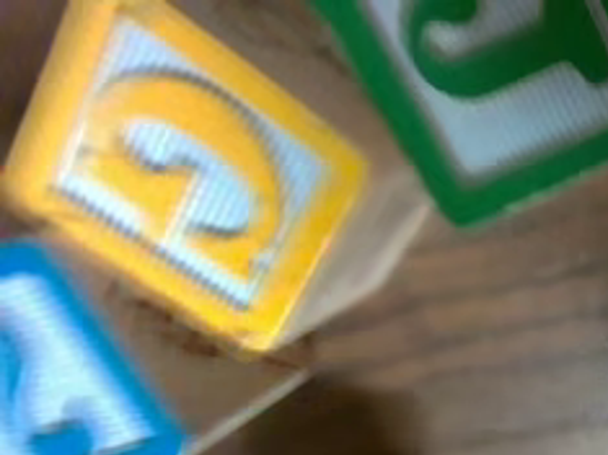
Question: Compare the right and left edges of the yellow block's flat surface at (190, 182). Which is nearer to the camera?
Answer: right

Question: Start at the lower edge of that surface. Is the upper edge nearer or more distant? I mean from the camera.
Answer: nearer

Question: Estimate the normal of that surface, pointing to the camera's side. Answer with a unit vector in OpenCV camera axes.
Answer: (-0.49, 0.23, -0.84)

